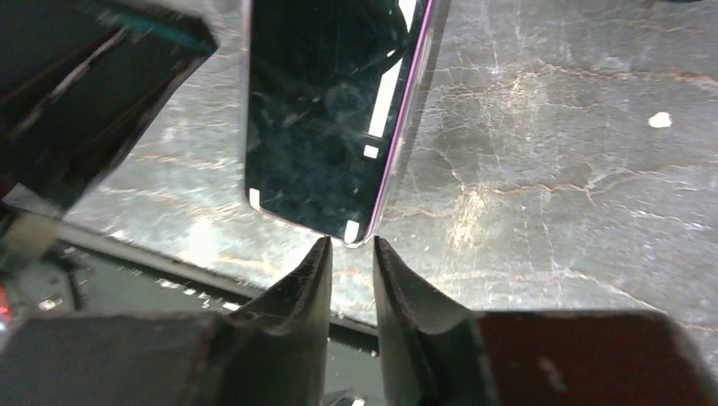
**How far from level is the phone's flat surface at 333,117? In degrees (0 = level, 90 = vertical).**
2°

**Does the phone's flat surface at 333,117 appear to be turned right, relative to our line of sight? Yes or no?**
no

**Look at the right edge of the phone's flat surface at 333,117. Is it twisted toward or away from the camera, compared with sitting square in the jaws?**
toward

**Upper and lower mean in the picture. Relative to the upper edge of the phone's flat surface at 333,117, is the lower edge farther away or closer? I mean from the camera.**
farther away

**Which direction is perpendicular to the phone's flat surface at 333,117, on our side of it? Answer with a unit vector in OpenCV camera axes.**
(-0.24, 0.44, -0.87)

